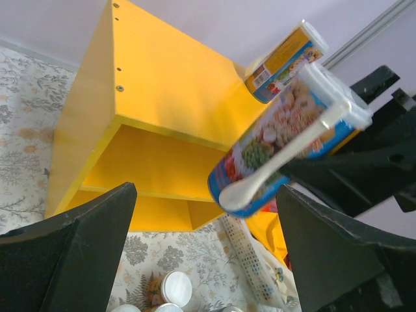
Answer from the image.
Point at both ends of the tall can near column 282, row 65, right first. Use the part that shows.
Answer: column 317, row 31 and column 252, row 94
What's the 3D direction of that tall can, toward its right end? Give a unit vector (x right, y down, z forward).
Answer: x=0.60, y=-0.54, z=-0.59
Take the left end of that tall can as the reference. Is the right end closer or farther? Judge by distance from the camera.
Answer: closer
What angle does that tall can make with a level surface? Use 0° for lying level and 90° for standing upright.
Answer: 89°
